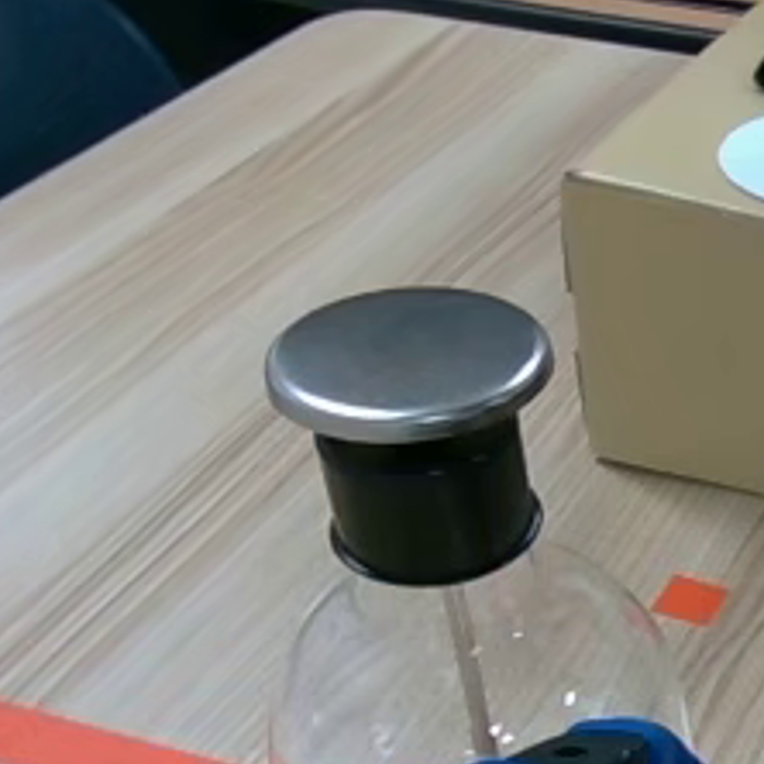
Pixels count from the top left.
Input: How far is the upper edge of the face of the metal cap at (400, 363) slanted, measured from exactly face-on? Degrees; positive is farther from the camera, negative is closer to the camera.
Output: 59
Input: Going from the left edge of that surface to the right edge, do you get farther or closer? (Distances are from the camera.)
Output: closer
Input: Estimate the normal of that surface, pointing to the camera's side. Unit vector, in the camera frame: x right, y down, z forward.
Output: x=-0.15, y=-0.84, z=-0.52
